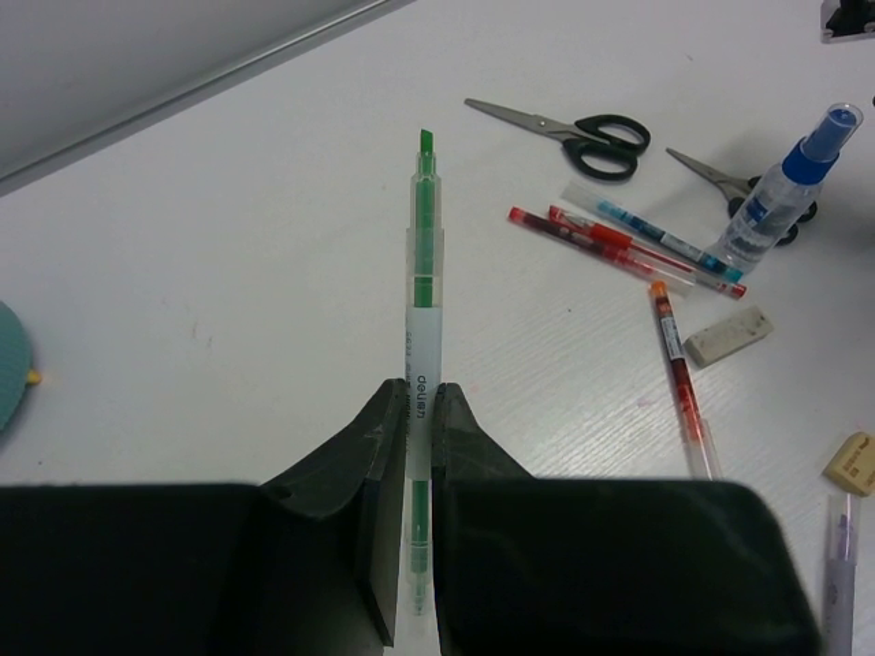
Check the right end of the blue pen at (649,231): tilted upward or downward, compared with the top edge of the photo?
down
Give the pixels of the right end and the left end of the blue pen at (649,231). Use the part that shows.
(739,278) and (566,188)
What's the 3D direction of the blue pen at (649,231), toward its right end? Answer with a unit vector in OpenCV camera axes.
(0.78, 0.53, -0.33)
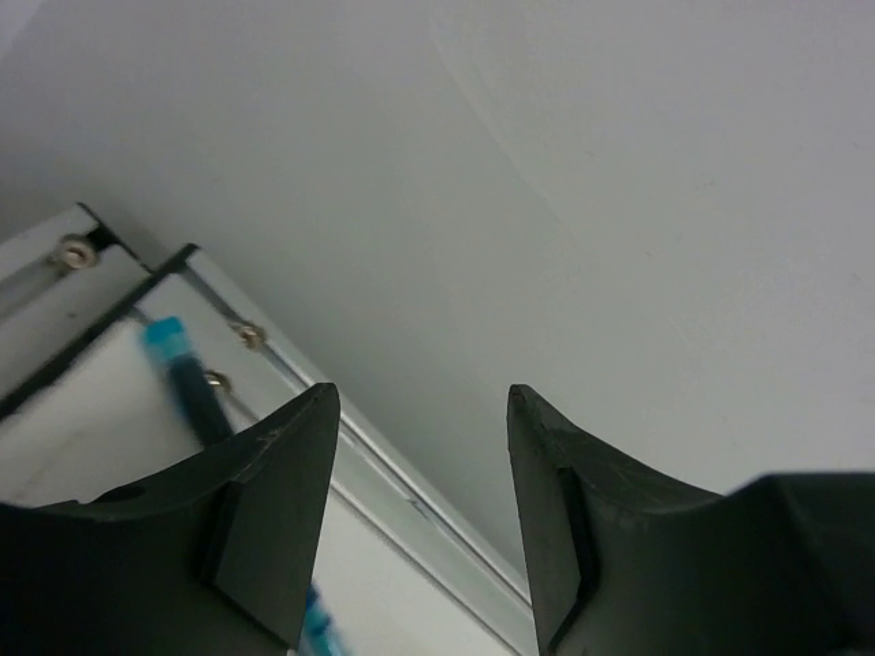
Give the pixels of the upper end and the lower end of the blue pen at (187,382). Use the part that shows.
(156,320) and (218,442)
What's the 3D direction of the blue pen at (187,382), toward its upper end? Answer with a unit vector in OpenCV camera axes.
(-0.44, -0.90, -0.02)
